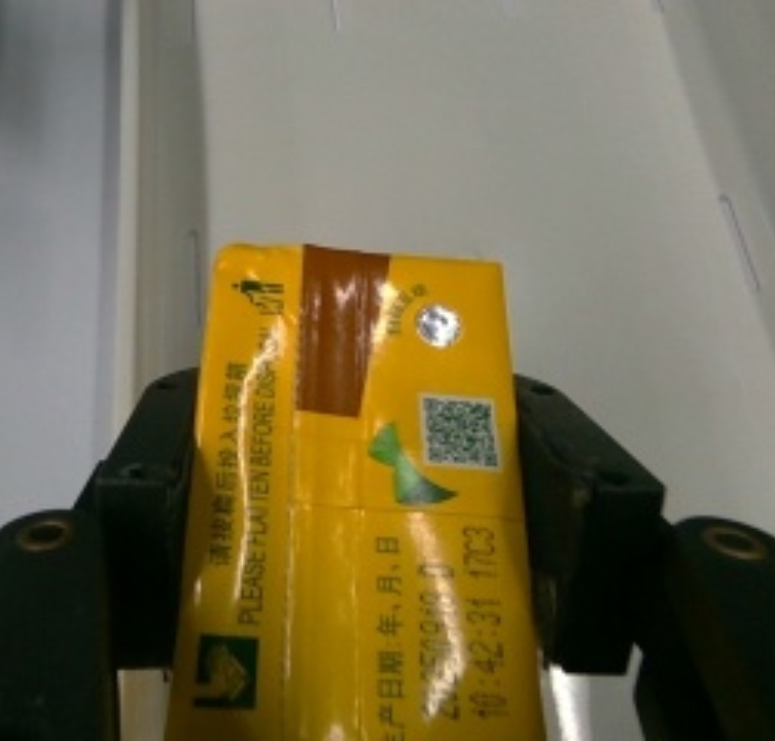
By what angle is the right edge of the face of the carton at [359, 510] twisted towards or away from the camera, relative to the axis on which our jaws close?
1° away from the camera
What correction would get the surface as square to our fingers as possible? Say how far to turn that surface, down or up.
turn it 42° down
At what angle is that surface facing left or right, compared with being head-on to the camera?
8° right
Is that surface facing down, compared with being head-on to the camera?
no
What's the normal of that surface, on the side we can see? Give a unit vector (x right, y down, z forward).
(0.16, -0.41, -0.90)
